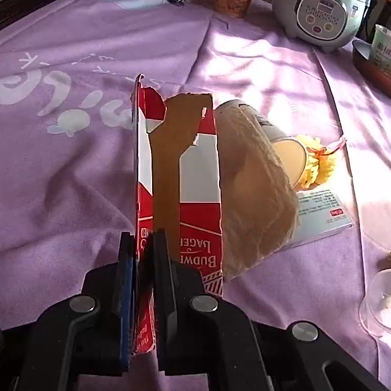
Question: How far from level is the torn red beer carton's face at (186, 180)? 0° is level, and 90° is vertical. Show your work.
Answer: Normal (right, down, forward): x=0.19, y=-0.28, z=-0.94
Up: x=0.26, y=-0.61, z=-0.75
Result: 23 degrees

